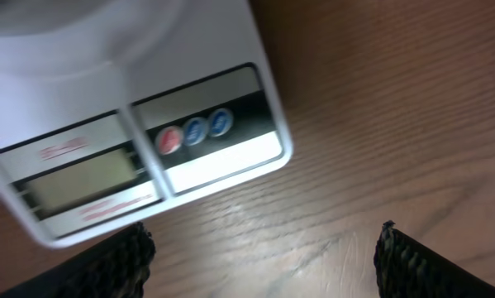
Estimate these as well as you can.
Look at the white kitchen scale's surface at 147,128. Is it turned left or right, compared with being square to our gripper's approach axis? Right.
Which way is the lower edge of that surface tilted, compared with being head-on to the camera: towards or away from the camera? Away.
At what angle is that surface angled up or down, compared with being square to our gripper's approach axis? Up by 10°.
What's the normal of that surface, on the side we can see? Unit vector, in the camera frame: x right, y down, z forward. [0.09, 0.28, -0.96]
